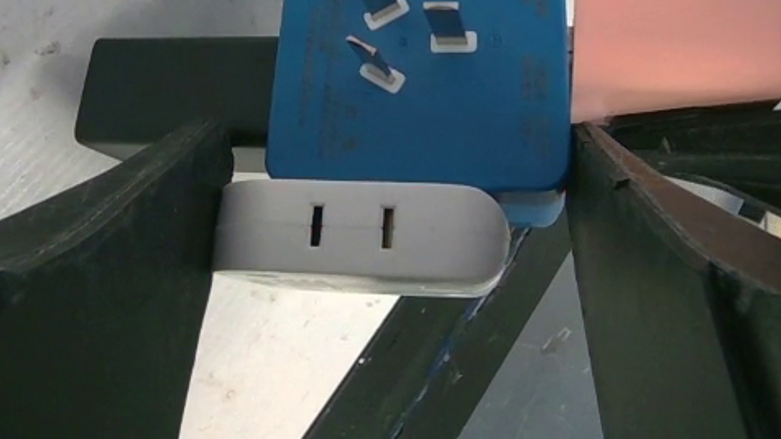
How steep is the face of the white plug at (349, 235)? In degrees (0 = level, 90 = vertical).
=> 64 deg.
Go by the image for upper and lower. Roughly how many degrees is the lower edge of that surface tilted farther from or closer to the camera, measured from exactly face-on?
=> Closer by 3 deg.
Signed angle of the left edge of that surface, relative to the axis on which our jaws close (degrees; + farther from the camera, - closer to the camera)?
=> 4
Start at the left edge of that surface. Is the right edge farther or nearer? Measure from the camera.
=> Nearer.
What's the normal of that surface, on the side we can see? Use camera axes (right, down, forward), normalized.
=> x=-0.12, y=-0.08, z=-0.99
